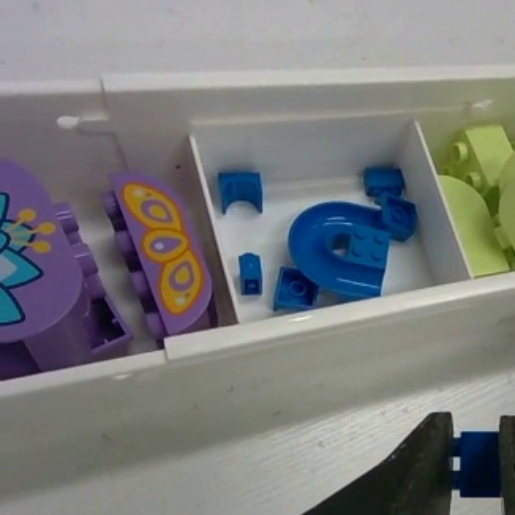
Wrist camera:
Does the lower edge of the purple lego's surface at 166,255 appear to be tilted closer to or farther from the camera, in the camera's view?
closer
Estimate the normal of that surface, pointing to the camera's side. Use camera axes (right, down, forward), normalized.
x=0.01, y=-0.46, z=-0.89
